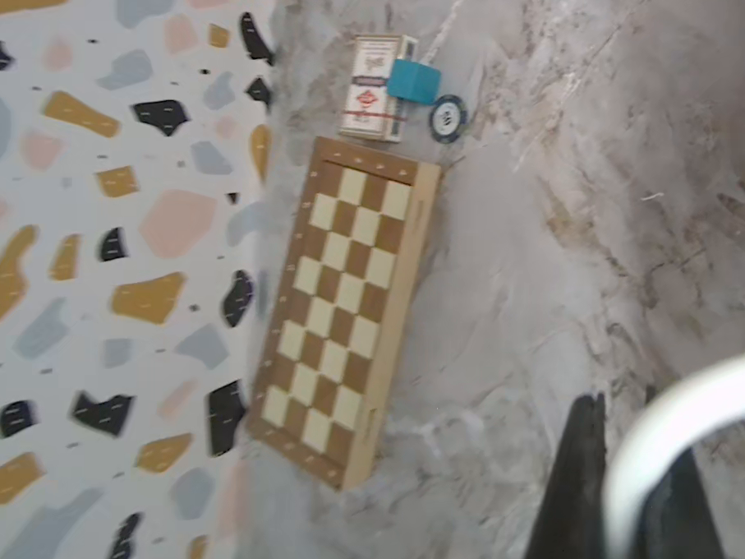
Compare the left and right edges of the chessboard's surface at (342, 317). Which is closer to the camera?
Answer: Right
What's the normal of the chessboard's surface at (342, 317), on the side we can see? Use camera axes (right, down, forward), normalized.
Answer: [-0.71, 0.04, -0.71]
